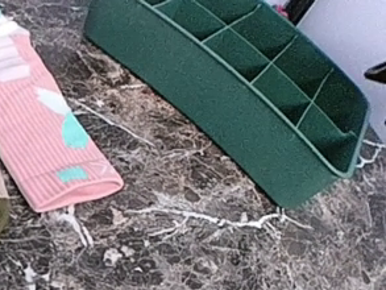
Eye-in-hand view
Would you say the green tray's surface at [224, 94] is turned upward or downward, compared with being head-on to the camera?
Down.
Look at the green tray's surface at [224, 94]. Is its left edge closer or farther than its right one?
Farther.
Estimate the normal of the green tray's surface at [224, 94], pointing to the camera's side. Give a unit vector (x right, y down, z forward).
x=-0.50, y=0.49, z=-0.71
